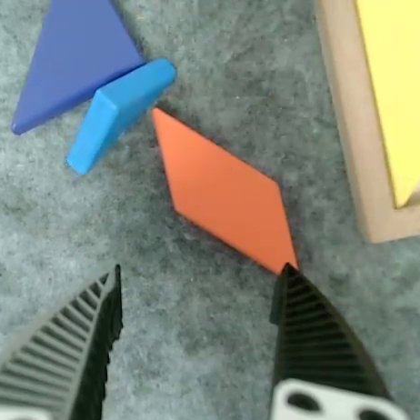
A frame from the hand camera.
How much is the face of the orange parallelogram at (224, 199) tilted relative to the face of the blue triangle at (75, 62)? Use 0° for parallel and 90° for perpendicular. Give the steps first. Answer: Normal (right, down, forward): x=0.08, y=0.00, z=-1.00
Other normal: x=0.14, y=0.00, z=-0.99
Result: 4 deg
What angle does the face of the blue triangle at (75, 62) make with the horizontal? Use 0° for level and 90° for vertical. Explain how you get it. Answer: Normal (right, down, forward): x=0.14, y=0.00, z=-0.99
Up: x=0.06, y=0.03, z=-1.00
Result: 5 deg
